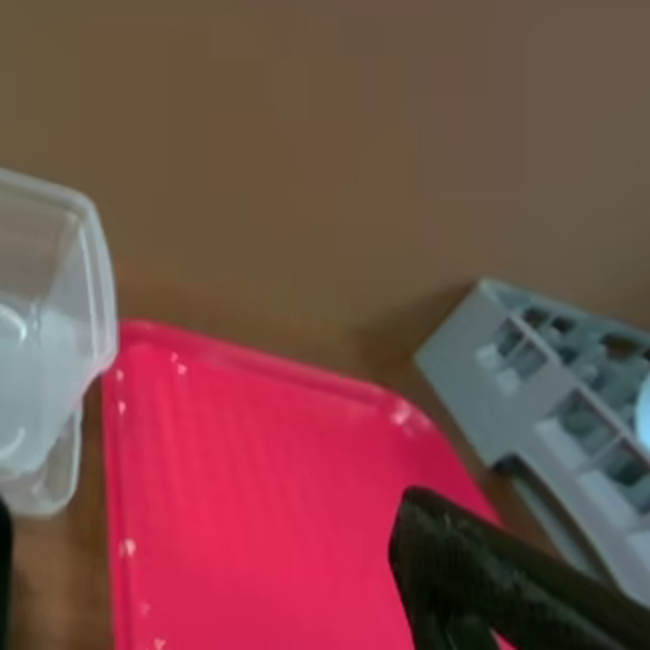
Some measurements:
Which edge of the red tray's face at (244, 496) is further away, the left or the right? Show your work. Normal (right, down, forward): (0.49, -0.77, -0.41)
Result: right
